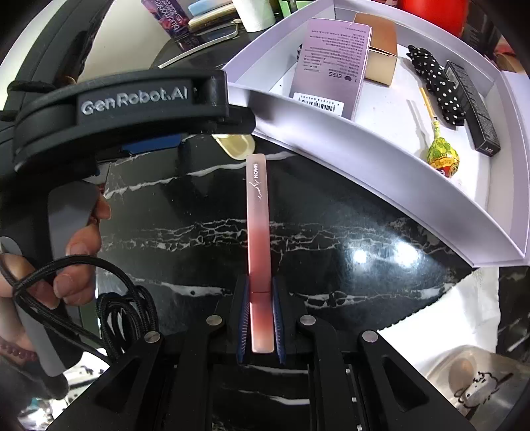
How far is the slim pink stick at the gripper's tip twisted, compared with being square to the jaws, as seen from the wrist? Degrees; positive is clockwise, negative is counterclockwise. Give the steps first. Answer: Ends: upper 256,154; lower 262,353
Axis, lower to upper (right, down, forward): x=-0.04, y=-0.96, z=0.28
Fingers: x=-0.02, y=-0.21, z=0.98
Result: -2
